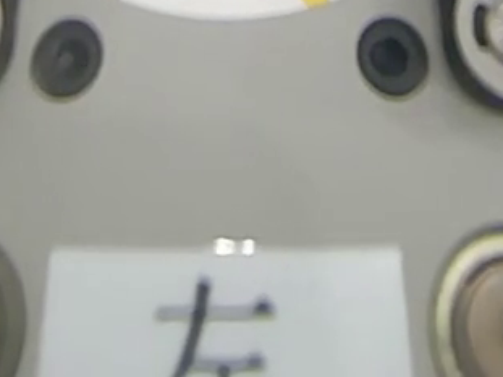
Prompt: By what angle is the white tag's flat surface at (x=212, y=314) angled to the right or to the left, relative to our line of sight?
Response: Left by 4°

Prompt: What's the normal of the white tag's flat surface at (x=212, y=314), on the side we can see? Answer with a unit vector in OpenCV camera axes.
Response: x=-0.03, y=-0.14, z=-0.99

